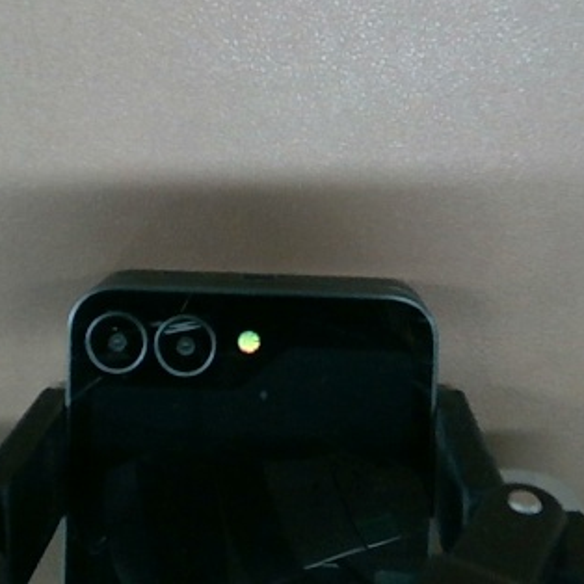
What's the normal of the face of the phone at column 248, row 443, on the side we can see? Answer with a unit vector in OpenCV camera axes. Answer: x=-0.01, y=0.21, z=-0.98
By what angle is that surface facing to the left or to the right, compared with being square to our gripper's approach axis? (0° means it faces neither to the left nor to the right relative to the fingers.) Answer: 0 degrees
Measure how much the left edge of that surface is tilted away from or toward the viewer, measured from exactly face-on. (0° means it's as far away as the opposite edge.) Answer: 4 degrees away
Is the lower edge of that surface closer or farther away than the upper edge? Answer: Farther away
